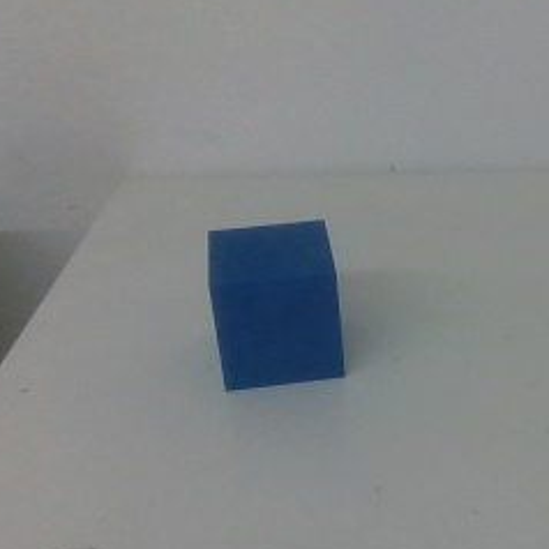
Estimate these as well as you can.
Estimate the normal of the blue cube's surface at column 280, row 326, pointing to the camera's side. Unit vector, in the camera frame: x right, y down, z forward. (0.09, 0.53, -0.84)
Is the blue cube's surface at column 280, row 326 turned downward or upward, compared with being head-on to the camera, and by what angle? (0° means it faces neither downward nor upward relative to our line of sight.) 35 degrees down
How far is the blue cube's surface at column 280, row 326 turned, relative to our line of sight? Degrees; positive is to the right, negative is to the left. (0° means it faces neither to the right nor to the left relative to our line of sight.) 7
